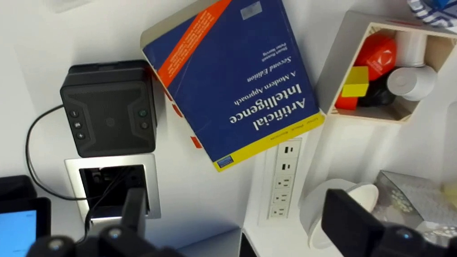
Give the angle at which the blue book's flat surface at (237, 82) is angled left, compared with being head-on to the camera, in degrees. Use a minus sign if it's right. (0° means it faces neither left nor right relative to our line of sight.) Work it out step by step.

Normal (right, down, forward): x=0.19, y=0.49, z=-0.85
Result: -13

